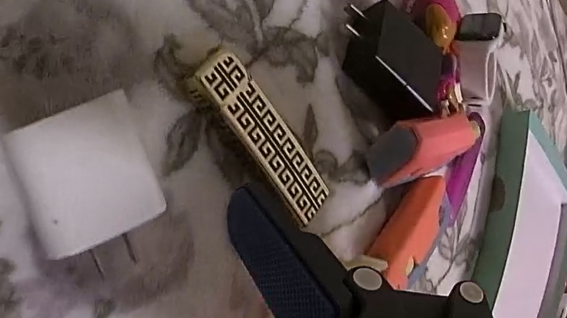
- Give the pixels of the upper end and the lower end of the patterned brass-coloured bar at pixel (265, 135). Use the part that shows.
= (206, 57) and (320, 214)
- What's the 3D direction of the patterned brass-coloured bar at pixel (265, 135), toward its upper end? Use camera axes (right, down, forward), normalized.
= (-0.55, -0.73, -0.41)
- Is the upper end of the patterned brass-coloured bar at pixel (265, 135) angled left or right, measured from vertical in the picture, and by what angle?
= left by 36°
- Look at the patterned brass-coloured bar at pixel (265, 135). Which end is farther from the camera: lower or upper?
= lower
